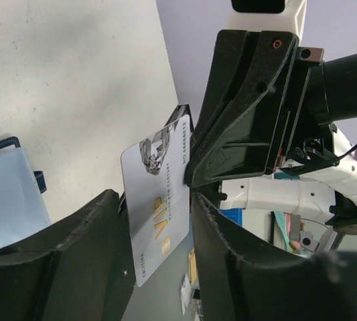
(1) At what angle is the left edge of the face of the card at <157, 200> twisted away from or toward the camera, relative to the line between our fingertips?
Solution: toward the camera by 52°
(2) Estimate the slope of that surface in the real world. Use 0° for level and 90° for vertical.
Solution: 20°
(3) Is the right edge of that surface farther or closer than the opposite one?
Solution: farther
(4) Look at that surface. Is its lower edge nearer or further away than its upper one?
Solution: further away
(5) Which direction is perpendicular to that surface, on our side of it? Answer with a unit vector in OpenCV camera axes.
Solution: (0.81, 0.25, -0.53)
